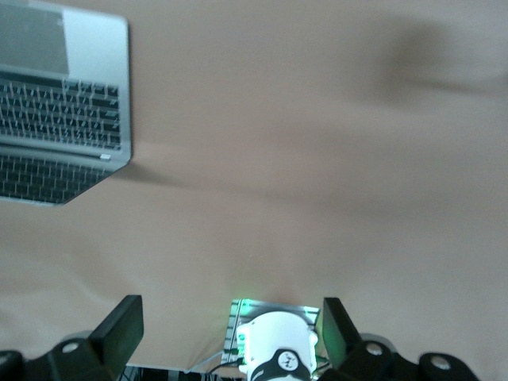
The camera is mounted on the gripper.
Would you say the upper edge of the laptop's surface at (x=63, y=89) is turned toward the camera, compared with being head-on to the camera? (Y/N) Y
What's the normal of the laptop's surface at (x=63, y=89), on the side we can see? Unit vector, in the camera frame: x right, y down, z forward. (0.01, 0.46, -0.89)
